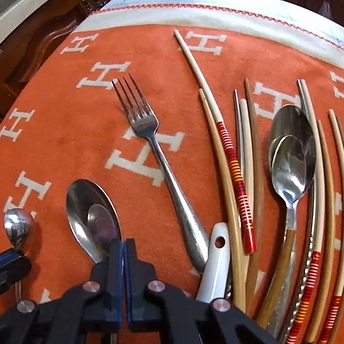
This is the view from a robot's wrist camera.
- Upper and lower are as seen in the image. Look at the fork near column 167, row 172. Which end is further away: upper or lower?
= The upper end.
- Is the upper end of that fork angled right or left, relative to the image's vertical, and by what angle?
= Left by 24°.
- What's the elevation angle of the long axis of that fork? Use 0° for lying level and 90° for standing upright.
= 0°.
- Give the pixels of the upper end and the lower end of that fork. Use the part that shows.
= column 120, row 77 and column 206, row 270
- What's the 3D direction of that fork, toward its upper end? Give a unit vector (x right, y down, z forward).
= x=-0.38, y=-0.83, z=0.41
